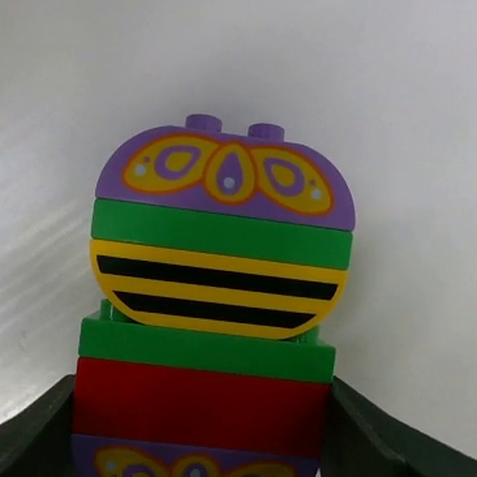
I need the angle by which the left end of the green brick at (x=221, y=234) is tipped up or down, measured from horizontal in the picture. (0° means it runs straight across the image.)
up by 7°
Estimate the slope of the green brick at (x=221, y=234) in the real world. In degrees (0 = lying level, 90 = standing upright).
1°
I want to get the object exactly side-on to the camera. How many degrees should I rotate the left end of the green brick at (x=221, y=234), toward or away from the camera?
turn it away from the camera by 4°
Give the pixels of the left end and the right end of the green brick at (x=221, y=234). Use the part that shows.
(x=92, y=217) and (x=350, y=251)
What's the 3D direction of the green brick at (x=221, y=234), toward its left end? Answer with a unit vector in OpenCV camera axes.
[-0.99, -0.13, -0.09]
